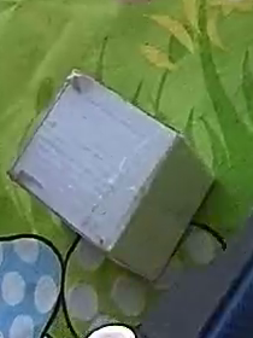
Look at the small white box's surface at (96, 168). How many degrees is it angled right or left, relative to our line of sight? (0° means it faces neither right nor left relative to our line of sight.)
27° left
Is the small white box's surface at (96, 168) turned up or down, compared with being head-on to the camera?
up
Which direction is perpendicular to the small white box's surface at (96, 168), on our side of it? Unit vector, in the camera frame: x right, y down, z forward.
(-0.40, -0.33, -0.85)
